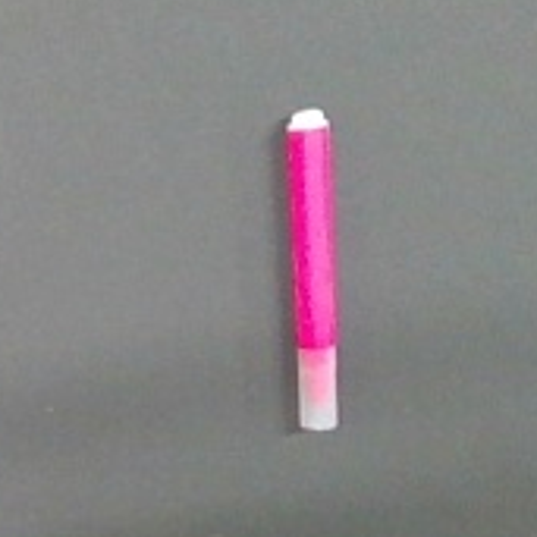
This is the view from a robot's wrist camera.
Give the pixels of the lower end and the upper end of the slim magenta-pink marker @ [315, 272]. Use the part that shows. [323, 429] and [306, 110]
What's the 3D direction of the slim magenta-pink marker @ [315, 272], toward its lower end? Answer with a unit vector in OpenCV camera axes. x=0.09, y=0.98, z=0.16
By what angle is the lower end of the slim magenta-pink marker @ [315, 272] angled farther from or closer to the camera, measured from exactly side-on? Farther by 10°
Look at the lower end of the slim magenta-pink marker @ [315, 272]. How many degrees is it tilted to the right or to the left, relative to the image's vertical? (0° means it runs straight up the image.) Right by 3°
